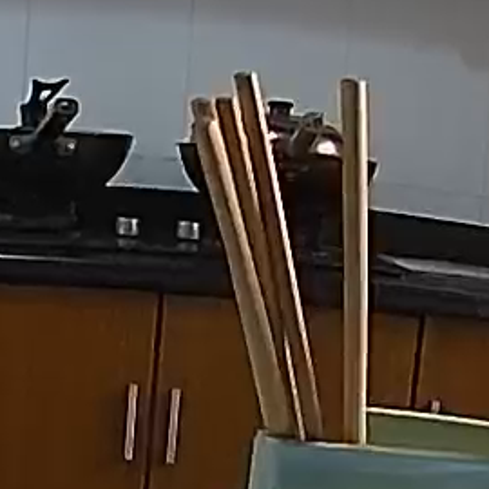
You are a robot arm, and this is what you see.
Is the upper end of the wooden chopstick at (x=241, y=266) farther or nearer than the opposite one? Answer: nearer
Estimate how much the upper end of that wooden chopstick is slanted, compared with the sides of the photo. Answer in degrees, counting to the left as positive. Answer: 14
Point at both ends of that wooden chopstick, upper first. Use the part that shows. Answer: (x=196, y=97) and (x=283, y=437)
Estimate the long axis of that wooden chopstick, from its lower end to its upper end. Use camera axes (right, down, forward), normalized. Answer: x=-0.21, y=-0.87, z=-0.44
